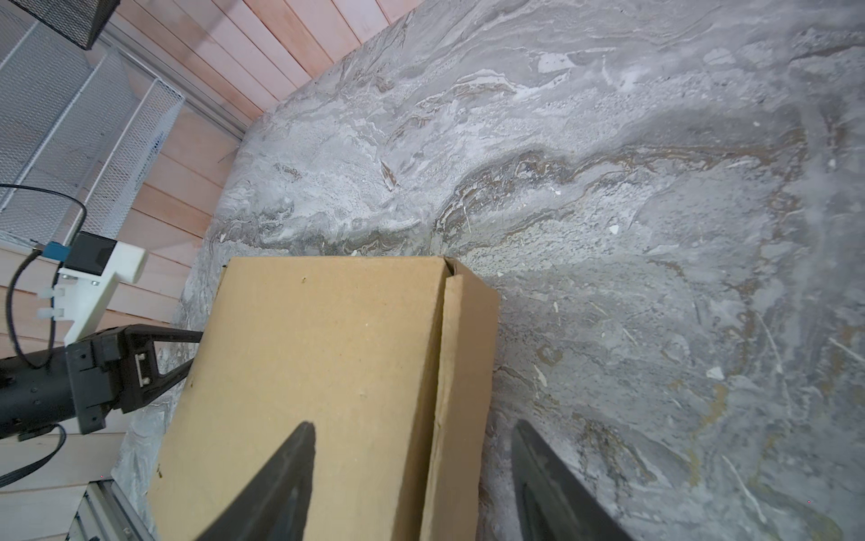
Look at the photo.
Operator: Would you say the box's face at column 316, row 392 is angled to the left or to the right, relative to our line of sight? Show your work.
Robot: Normal (right, down, forward): x=-0.55, y=-0.30, z=-0.78
Result: Left
